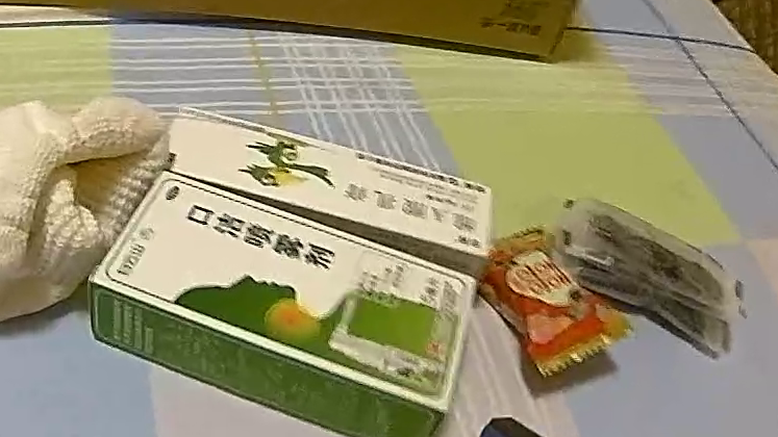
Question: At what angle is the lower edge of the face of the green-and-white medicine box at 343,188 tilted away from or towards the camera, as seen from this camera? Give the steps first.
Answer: Normal (right, down, forward): (0.23, -0.69, -0.69)
Result: Towards by 47 deg

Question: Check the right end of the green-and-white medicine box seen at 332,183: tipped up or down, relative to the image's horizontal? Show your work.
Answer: Ends: right 493,237; left 170,133
Result: Down

